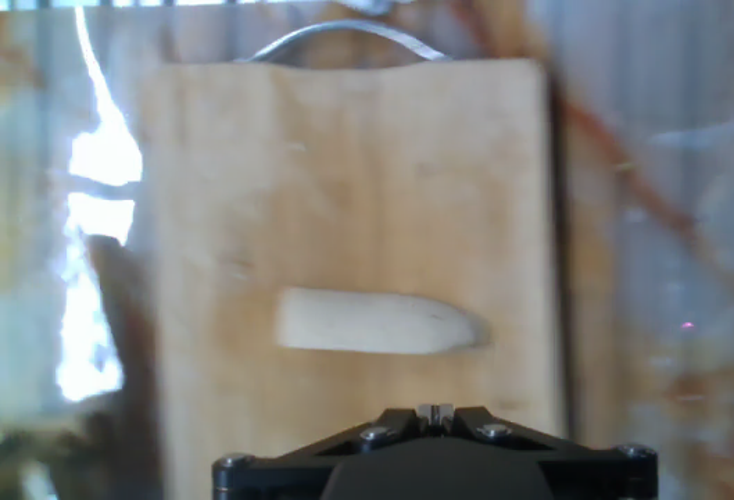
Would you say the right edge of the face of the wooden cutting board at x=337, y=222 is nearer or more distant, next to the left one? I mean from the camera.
nearer
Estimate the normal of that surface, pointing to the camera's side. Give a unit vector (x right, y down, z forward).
x=-0.17, y=0.03, z=-0.99
